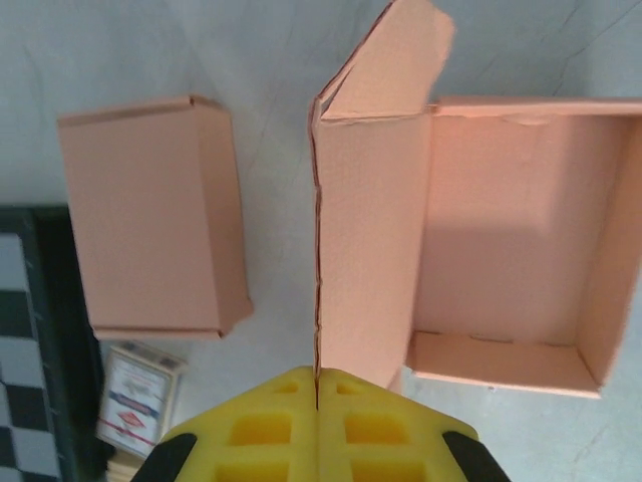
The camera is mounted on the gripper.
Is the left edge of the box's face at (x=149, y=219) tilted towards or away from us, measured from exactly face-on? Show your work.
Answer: Normal (right, down, forward): (-0.21, 0.18, -0.96)
Result: Away from us
